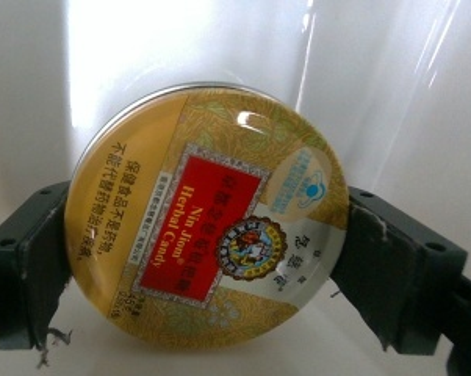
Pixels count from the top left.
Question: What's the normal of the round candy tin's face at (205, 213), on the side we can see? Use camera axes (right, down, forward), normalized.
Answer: x=0.23, y=0.33, z=-0.92

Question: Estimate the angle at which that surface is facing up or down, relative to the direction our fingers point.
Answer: down by 1°

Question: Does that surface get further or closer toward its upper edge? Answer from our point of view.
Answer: closer

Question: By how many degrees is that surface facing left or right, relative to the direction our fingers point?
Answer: right by 2°

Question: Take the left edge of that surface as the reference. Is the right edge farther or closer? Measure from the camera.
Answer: farther

